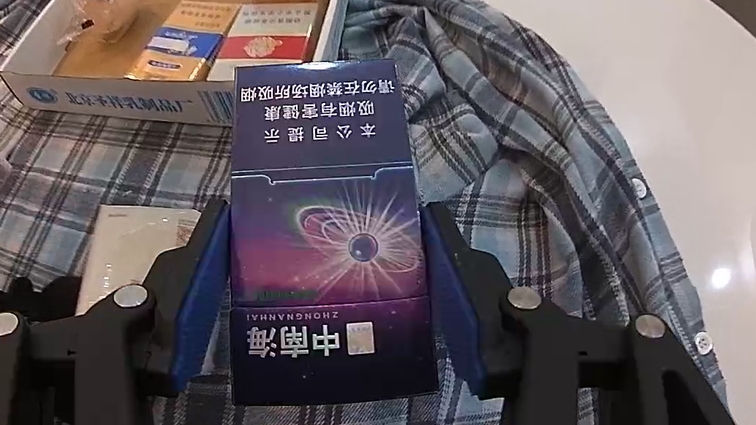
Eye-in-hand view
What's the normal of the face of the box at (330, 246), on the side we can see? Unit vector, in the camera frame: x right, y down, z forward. (0.07, -0.27, -0.96)
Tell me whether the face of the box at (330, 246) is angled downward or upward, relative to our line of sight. Up.
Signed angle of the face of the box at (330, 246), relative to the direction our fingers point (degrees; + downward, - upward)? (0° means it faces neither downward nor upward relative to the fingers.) -45
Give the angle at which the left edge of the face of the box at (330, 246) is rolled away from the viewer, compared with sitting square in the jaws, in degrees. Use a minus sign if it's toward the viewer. 3
